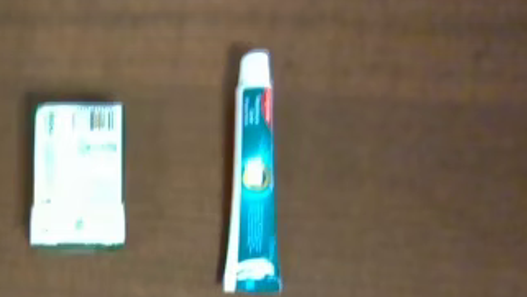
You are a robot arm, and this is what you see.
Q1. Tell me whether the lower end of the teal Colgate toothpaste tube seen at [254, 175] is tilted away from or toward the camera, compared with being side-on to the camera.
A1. toward

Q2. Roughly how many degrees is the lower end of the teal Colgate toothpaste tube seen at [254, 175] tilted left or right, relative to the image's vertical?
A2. 0 degrees

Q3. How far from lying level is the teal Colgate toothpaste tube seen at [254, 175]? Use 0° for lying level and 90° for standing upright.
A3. 5 degrees

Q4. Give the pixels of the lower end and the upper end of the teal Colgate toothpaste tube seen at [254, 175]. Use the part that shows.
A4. [255, 292] and [253, 51]

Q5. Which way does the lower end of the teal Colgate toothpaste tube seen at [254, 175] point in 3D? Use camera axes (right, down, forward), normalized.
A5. (0.05, 0.97, -0.24)

